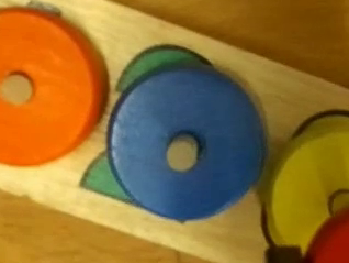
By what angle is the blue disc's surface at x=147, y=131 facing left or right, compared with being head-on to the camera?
4° left
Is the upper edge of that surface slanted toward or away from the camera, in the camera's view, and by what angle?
8° toward
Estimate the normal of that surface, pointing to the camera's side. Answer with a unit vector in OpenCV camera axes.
x=-0.04, y=0.13, z=-0.99
